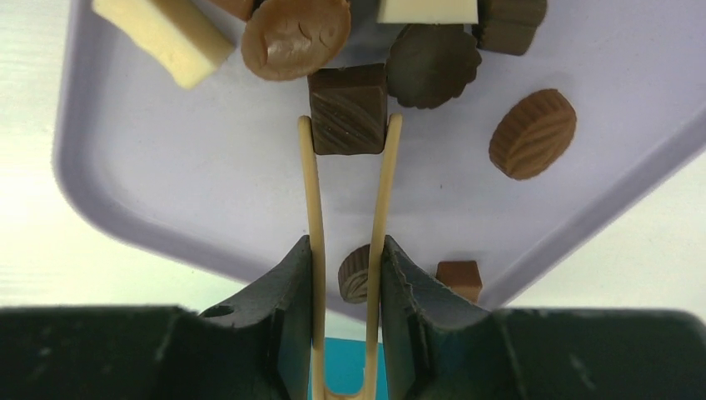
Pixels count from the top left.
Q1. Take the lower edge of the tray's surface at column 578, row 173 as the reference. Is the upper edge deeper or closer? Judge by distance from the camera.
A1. closer

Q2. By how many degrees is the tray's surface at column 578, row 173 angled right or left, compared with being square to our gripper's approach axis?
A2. 2 degrees right

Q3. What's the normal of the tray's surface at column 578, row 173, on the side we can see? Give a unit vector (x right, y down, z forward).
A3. x=0.03, y=0.59, z=-0.81

